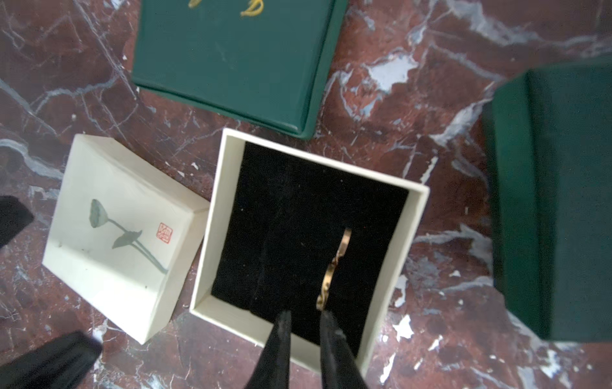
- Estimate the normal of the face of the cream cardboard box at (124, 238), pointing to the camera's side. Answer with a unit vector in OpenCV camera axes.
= [-0.20, 0.09, -0.97]
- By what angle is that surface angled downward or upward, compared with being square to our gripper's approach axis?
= 21 degrees upward
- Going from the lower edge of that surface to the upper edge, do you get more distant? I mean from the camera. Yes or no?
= no
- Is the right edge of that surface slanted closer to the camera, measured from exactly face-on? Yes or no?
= yes
